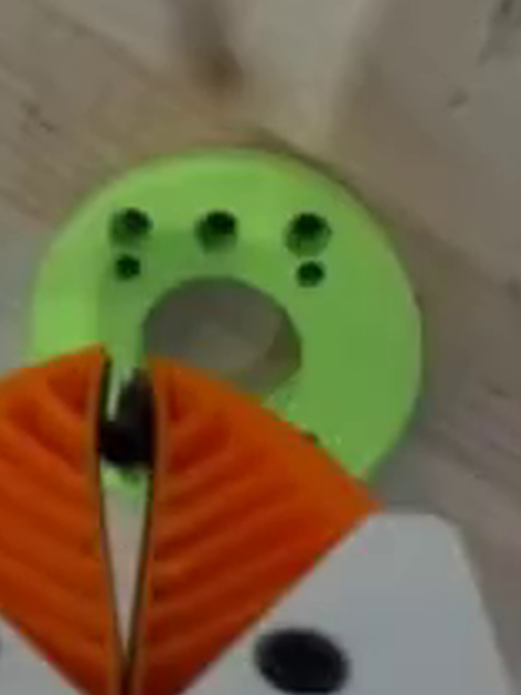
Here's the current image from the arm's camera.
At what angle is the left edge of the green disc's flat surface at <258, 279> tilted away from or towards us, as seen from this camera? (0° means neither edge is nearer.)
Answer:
2 degrees away
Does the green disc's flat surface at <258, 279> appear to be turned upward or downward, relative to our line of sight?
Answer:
Down
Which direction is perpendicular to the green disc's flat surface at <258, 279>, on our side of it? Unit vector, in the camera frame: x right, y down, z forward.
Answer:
x=-0.03, y=0.35, z=-0.94
